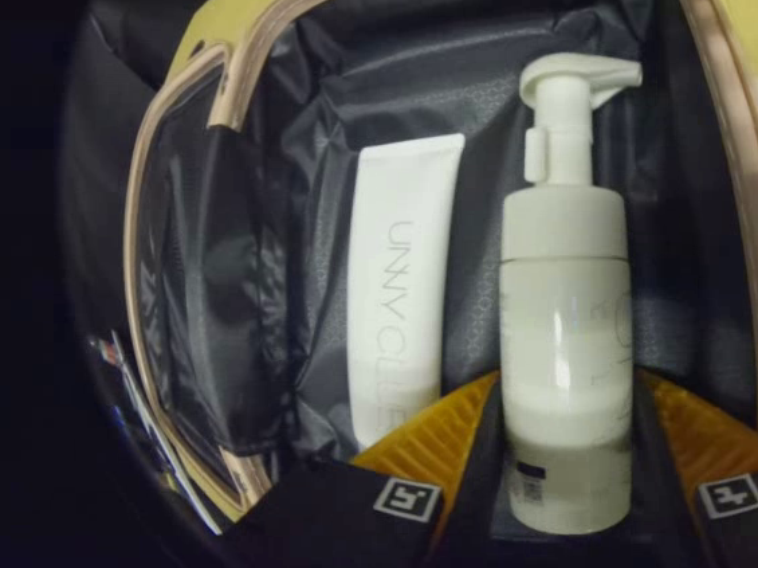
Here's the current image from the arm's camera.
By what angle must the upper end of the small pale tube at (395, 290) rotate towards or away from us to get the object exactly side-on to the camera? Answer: Turn it 3° away from us
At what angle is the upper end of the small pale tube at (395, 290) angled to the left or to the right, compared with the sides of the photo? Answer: 2° right
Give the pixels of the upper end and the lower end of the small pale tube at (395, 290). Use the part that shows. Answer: (413, 127) and (400, 451)
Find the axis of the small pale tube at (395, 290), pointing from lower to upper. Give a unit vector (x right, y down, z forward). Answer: x=0.07, y=-1.00, z=-0.03
